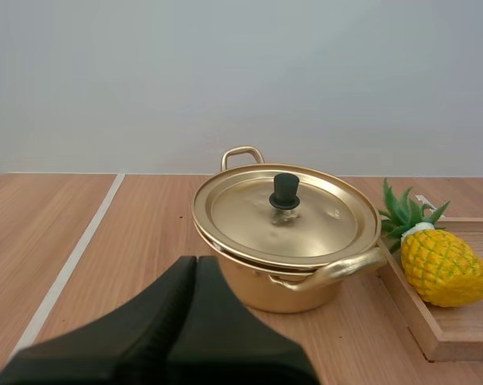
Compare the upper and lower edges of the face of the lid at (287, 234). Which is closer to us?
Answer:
lower
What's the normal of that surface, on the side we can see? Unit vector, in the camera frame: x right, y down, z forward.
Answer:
x=0.04, y=-0.87, z=-0.50
